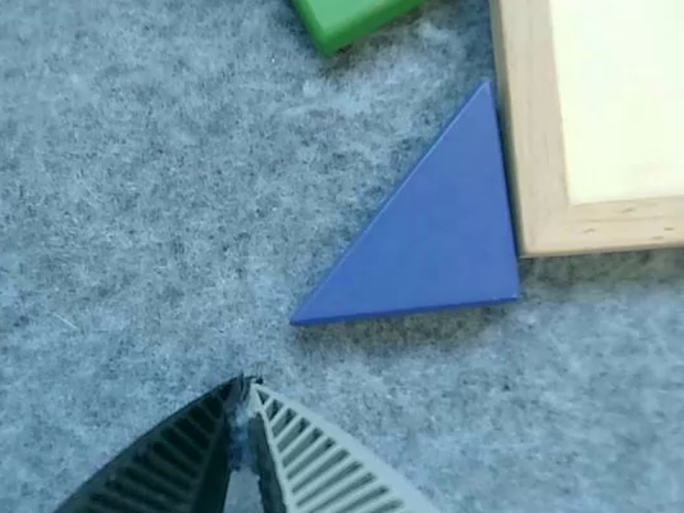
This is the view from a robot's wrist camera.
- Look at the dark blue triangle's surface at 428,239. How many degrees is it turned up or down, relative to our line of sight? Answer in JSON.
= {"direction": "up", "degrees": 11}
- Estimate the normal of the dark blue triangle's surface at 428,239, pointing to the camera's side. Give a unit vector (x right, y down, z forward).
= x=-0.04, y=-0.16, z=-0.99
